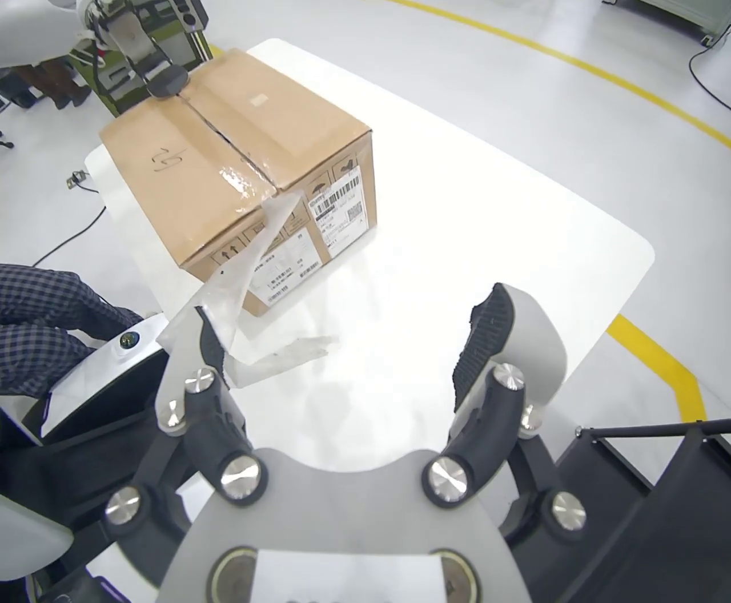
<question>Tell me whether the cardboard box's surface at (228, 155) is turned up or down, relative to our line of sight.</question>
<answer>up</answer>
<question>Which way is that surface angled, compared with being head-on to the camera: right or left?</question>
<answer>left</answer>
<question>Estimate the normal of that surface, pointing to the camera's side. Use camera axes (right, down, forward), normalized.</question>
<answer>[-0.08, -0.33, -0.94]</answer>
